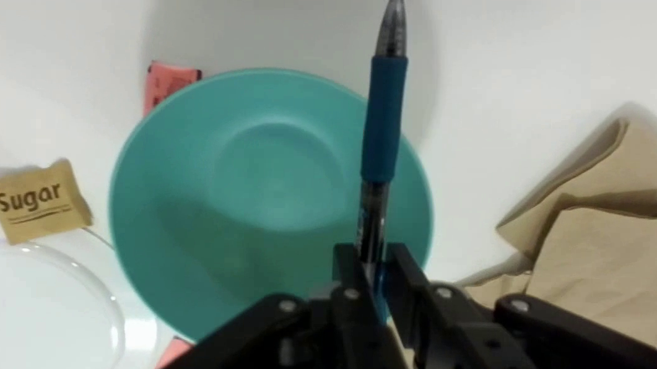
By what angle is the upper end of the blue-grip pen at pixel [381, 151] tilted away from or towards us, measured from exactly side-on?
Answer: towards us by 10 degrees
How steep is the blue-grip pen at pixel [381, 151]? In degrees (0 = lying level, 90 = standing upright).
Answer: 6 degrees
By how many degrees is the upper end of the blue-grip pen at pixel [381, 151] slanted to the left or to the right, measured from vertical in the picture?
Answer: to the right by 7 degrees
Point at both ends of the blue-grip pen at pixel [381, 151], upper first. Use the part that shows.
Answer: [399, 0] and [365, 285]
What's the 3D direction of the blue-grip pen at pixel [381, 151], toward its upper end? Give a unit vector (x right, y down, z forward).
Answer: (0.08, -0.97, -0.23)
